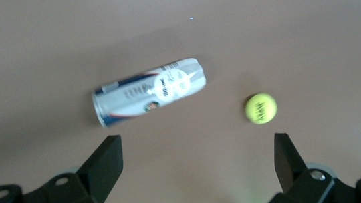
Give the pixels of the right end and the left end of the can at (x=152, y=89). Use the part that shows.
(x=202, y=70) and (x=95, y=111)

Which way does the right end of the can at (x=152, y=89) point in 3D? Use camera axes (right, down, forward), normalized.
[0.91, -0.37, 0.17]

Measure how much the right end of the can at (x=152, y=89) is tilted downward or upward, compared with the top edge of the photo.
Up by 21°

